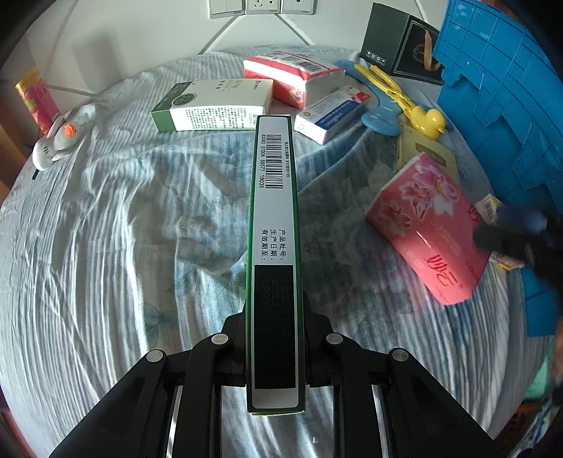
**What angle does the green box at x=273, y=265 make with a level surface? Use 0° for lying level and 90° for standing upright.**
0 degrees.

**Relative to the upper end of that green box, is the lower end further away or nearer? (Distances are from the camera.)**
Nearer.

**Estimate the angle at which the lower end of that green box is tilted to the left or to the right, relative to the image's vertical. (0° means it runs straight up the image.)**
Left by 1 degree.

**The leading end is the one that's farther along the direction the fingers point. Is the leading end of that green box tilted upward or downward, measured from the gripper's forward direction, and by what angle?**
Up by 52 degrees.

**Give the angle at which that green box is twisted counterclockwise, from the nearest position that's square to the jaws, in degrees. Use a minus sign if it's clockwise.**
-1

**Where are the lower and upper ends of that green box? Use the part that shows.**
x=272, y=414 and x=276, y=114

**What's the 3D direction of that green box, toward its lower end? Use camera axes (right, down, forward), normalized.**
[0.00, 0.90, -0.43]

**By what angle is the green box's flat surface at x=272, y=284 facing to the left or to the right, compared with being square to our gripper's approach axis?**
0 degrees.

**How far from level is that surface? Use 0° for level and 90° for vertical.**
1 degree.

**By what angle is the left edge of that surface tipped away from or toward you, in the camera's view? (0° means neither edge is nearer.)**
0 degrees.

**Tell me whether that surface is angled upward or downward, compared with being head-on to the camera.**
Up.

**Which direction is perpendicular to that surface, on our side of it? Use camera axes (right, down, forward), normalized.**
[0.03, -0.43, -0.90]

